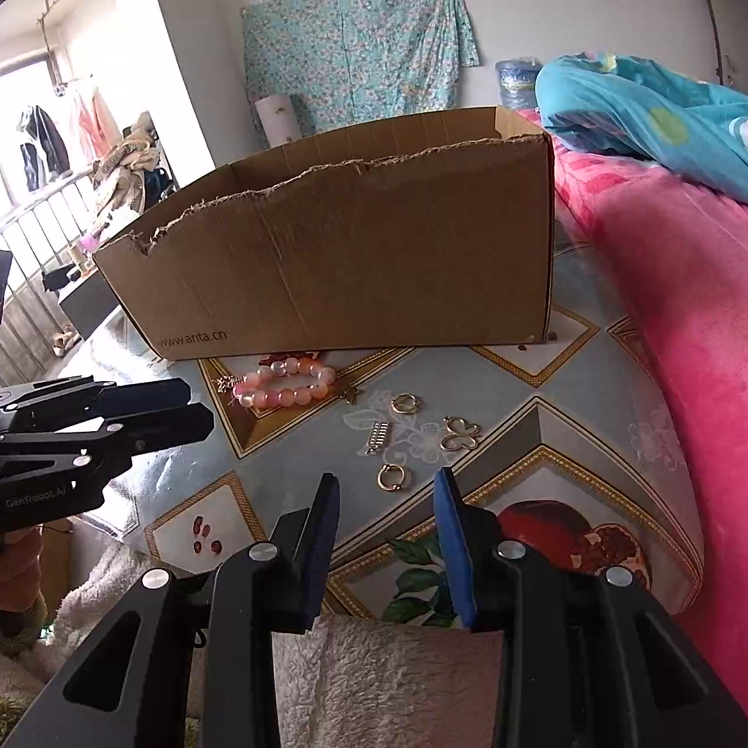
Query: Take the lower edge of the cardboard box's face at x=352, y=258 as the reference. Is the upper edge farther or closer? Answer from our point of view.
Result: Closer.
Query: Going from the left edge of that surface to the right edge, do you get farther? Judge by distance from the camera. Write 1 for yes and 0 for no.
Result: 0
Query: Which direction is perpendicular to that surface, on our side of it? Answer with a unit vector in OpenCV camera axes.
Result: x=-0.20, y=0.73, z=-0.65
